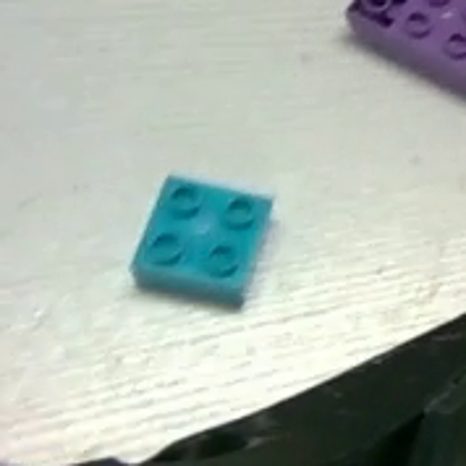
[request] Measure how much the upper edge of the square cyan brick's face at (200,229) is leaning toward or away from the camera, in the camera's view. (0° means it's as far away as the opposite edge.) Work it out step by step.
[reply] Normal (right, down, forward): [-0.05, -0.30, -0.95]
Result: 18° away from the camera
